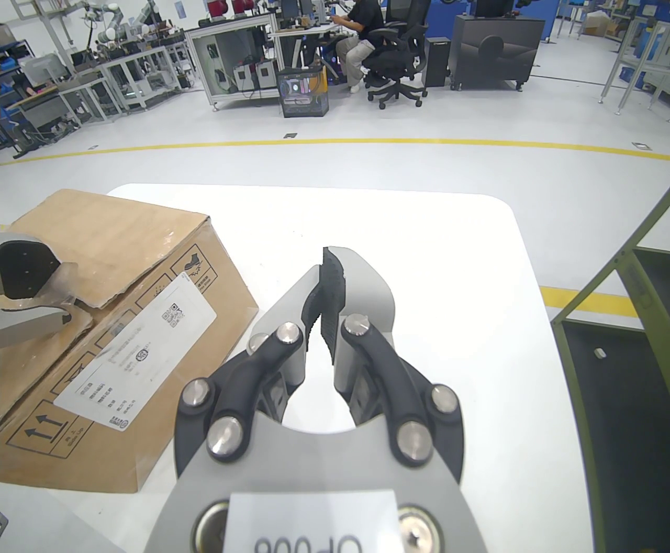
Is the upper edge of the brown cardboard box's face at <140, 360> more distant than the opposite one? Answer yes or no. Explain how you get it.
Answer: Normal (right, down, forward): x=0.92, y=0.24, z=-0.32
Result: no
